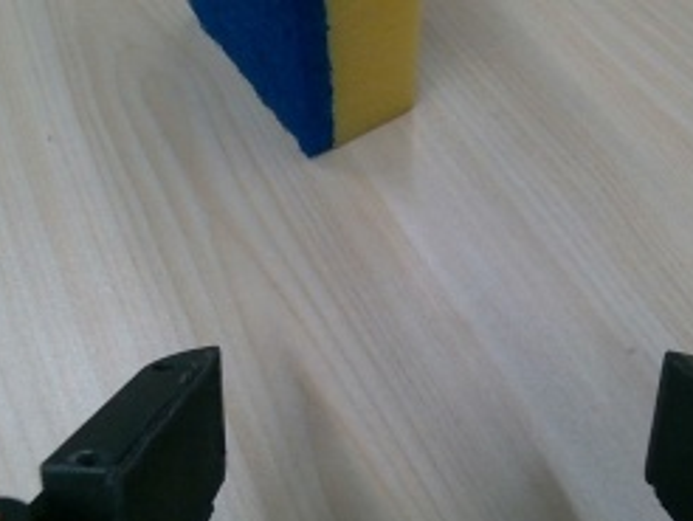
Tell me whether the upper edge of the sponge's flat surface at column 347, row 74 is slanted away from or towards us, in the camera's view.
towards
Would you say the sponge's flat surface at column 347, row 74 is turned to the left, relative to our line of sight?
no
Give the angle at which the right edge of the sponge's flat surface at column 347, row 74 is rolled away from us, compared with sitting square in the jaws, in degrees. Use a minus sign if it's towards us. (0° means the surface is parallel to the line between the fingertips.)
33
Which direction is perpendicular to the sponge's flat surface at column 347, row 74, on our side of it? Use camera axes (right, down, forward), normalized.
x=0.52, y=0.70, z=-0.49
